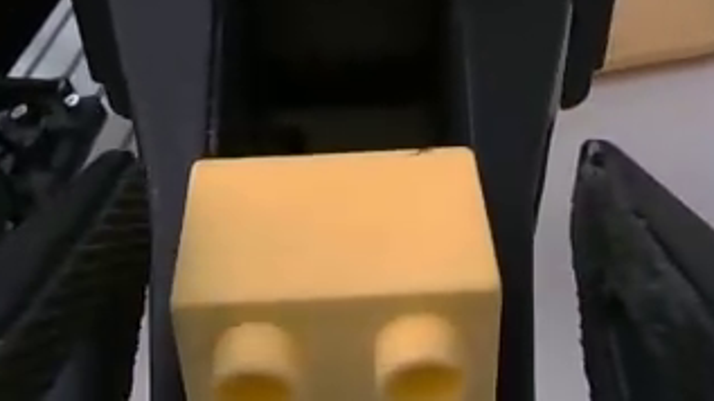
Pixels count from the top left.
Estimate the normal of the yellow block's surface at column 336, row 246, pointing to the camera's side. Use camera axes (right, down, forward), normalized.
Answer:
(-0.04, -0.62, -0.79)
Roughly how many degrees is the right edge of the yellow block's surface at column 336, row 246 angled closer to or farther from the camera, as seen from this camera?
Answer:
closer by 4°
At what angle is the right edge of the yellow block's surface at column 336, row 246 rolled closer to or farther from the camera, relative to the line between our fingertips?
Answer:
closer by 2°
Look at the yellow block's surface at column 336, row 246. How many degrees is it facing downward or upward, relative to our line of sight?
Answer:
up by 35°
